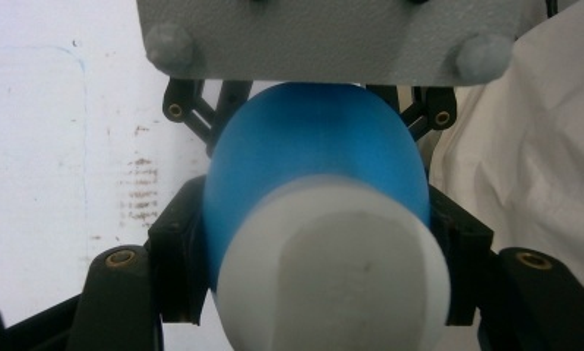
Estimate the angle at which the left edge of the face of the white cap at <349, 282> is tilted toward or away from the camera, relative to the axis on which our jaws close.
Toward by 1 deg.

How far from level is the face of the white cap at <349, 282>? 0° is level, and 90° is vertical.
2 deg.

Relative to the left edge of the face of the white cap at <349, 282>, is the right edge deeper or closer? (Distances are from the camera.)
Deeper.

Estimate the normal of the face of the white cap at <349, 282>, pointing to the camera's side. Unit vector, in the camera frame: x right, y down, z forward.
x=0.07, y=0.06, z=-1.00

